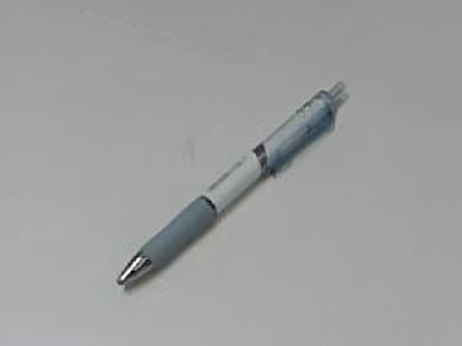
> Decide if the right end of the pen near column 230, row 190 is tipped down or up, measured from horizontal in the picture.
up
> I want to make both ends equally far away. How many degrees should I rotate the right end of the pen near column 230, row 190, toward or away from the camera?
turn it 27 degrees toward the camera
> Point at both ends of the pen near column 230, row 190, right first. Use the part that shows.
column 349, row 91 and column 118, row 283
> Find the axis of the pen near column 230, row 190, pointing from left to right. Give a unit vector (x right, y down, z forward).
x=0.69, y=-0.56, z=0.46
